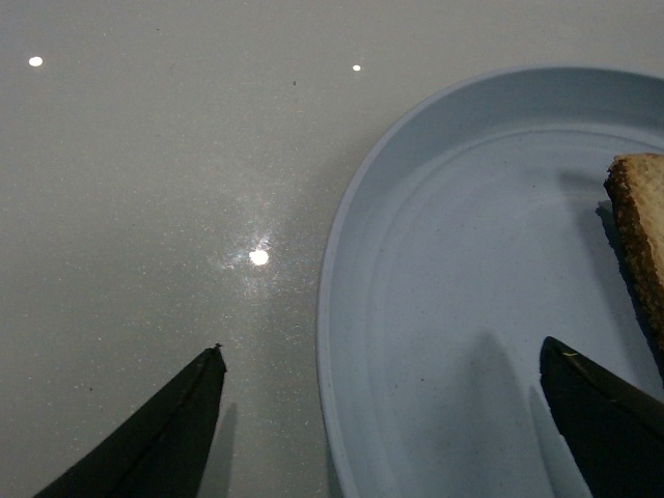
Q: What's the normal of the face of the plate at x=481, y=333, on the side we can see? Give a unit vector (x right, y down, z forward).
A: (0.08, -0.50, -0.86)
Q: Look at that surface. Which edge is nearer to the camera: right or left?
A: Left.
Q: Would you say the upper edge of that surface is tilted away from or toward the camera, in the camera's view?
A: Away.
